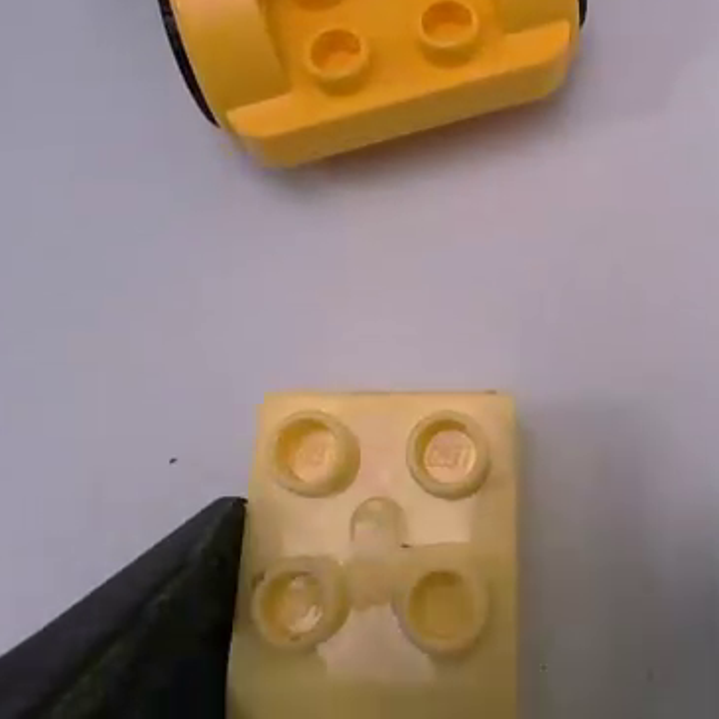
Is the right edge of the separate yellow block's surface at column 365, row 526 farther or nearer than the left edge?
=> Nearer.
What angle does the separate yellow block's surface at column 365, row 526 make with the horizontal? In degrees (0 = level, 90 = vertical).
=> 0°.
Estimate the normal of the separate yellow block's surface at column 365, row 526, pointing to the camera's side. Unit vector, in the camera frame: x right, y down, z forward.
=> (-0.20, -0.25, -0.95)
